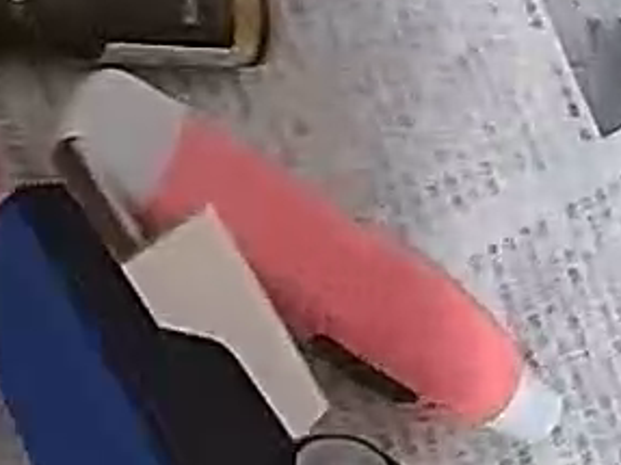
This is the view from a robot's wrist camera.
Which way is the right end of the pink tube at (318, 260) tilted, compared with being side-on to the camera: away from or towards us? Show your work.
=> Ends: right (550, 431); left (78, 89)
Axis, left to right (right, down, forward): x=0.75, y=0.53, z=0.39
Result: Away from us.
